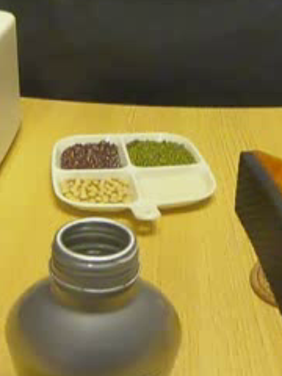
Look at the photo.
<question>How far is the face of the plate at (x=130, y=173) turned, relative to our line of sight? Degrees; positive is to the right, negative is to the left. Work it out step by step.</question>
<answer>Normal (right, down, forward): (0.07, -0.79, -0.61)
Result: 6</answer>
